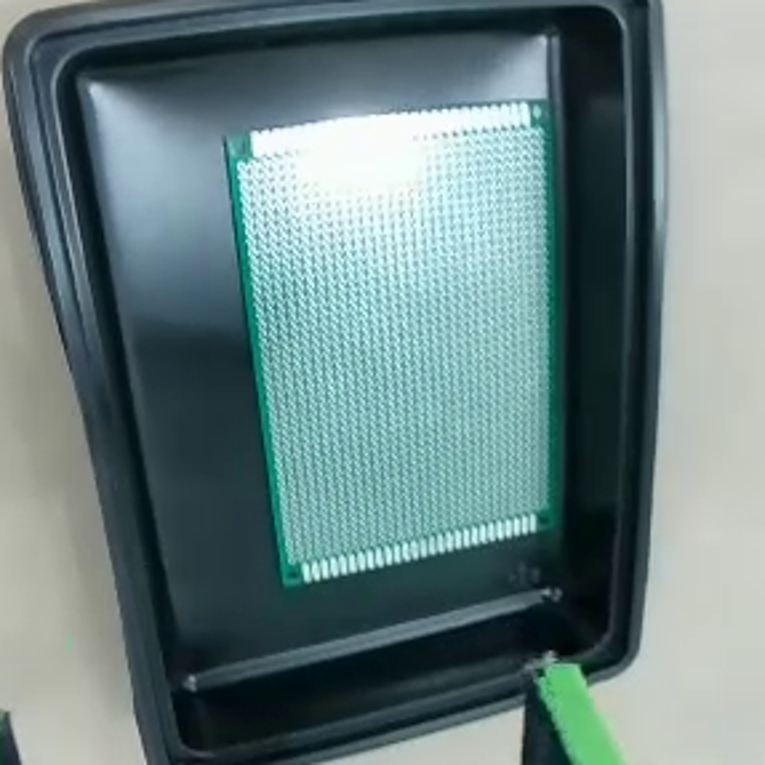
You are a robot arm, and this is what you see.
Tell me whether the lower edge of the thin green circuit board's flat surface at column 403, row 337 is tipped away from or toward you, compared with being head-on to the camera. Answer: away from me
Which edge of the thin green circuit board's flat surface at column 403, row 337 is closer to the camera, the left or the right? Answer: the left edge
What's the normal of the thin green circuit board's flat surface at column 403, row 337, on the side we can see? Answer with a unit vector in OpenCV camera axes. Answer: [0.32, 0.33, -0.89]
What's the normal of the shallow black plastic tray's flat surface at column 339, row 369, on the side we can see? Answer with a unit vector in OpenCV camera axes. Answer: [0.32, 0.33, -0.89]
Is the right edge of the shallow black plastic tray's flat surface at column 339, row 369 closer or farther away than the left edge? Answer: farther away
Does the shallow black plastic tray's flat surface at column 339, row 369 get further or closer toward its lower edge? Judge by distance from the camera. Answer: further
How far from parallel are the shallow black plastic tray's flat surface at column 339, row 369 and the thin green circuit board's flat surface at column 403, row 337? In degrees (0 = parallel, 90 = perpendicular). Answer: 0 degrees
